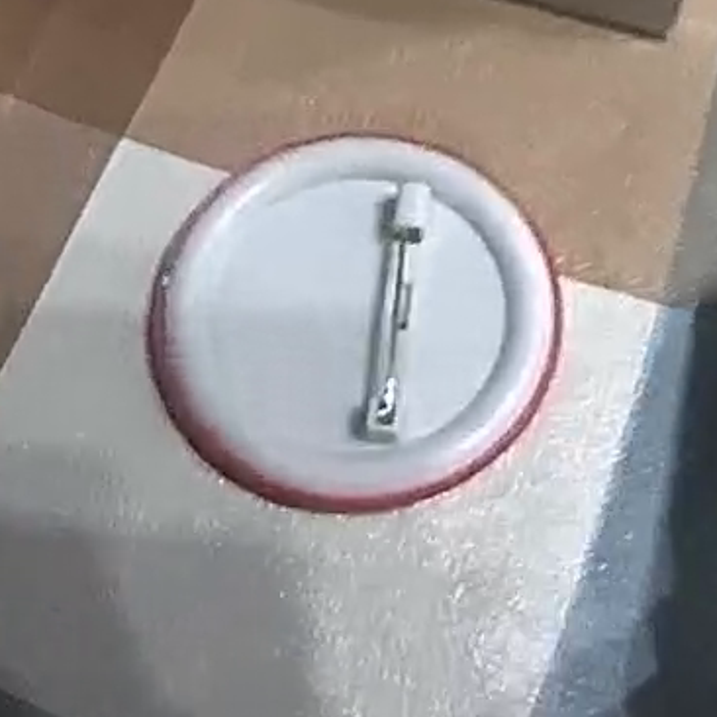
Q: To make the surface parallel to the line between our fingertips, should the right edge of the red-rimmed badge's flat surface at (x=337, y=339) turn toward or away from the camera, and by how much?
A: turn it 1° away from the camera
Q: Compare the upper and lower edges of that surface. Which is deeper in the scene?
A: the upper edge
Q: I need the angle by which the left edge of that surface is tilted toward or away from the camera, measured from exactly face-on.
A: 3° away from the camera
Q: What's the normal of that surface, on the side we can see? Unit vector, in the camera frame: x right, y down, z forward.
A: x=-0.03, y=-0.33, z=-0.94
